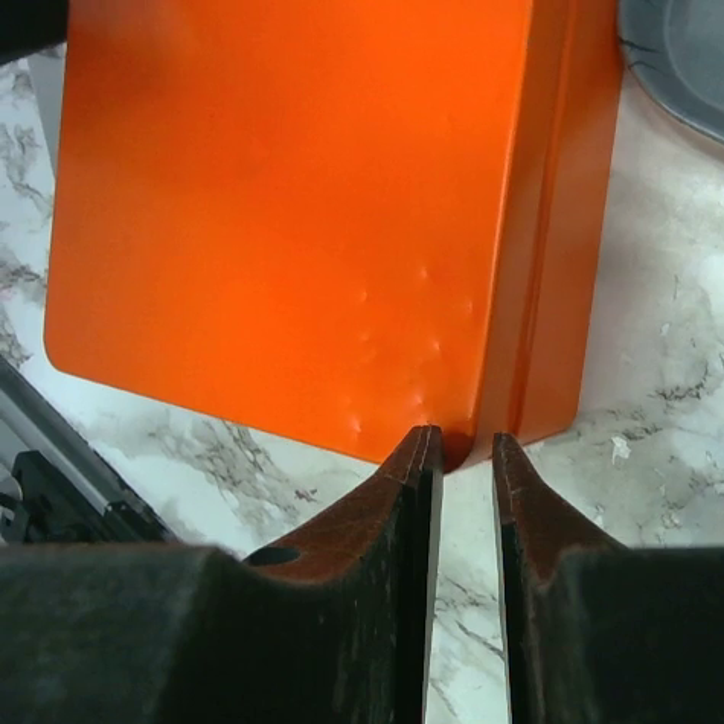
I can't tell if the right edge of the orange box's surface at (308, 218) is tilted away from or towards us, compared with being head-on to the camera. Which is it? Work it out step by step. Normal (right, down, forward): [-0.62, 0.01, -0.78]
Result: towards
